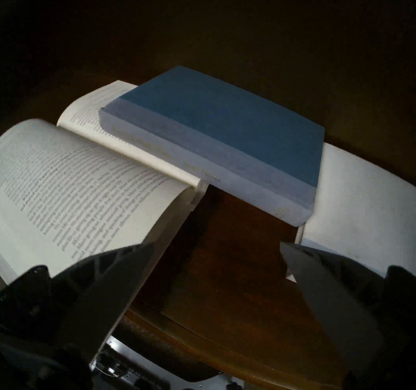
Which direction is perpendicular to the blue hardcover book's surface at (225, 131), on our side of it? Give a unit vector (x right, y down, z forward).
[0.14, -0.56, -0.82]
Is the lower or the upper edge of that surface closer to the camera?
lower
